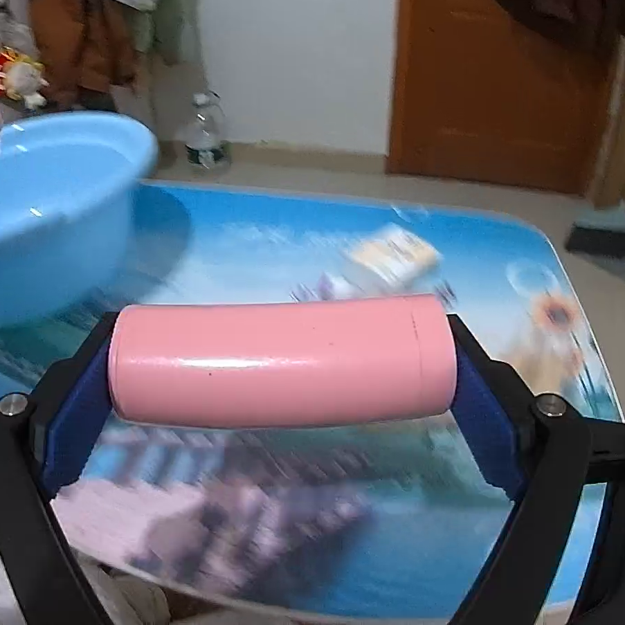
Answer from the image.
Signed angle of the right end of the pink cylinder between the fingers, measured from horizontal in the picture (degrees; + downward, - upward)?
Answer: -3
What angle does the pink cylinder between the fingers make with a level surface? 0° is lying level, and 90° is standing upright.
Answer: 4 degrees
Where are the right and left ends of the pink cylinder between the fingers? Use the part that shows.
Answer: x=455, y=350 and x=108, y=366
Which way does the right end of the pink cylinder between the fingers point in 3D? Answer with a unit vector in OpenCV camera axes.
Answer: [1.00, -0.06, 0.01]
